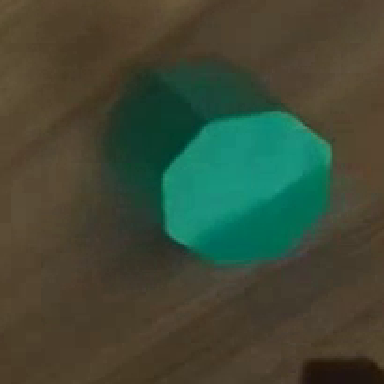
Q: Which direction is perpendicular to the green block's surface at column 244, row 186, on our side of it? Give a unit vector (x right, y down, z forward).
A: [0.31, 0.38, -0.87]
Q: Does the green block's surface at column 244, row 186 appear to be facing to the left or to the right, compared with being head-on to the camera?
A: right
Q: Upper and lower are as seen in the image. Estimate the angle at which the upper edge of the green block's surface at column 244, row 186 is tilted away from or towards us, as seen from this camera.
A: towards by 23°
